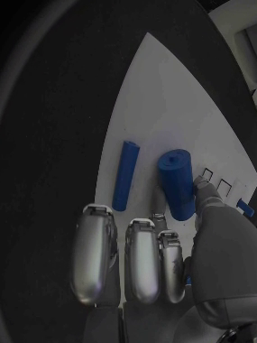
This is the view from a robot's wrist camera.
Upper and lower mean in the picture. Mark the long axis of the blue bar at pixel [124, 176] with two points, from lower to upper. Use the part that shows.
[118, 211] and [132, 142]
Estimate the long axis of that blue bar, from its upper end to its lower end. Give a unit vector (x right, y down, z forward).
[-0.26, 0.93, 0.26]
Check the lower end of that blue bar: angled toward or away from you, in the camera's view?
Away.
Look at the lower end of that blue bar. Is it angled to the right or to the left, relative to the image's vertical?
Left.
